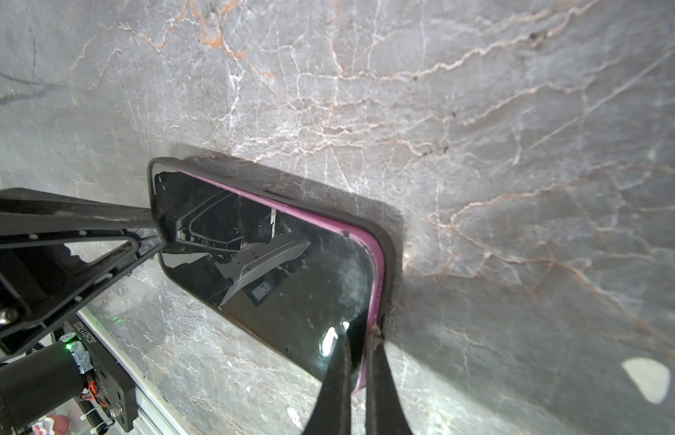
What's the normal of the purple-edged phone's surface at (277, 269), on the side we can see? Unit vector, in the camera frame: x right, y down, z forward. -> (-0.54, 0.25, -0.81)
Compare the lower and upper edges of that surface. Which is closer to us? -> The upper edge.
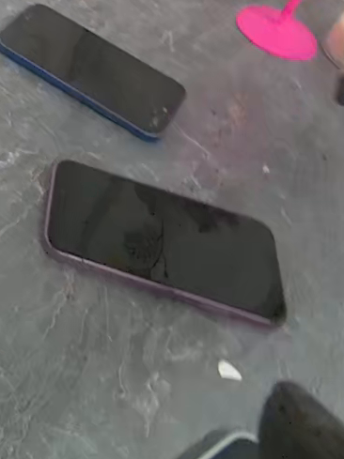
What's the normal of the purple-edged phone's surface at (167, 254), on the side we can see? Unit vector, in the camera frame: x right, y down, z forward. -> (0.38, -0.58, -0.72)
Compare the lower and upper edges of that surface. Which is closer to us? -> The lower edge.
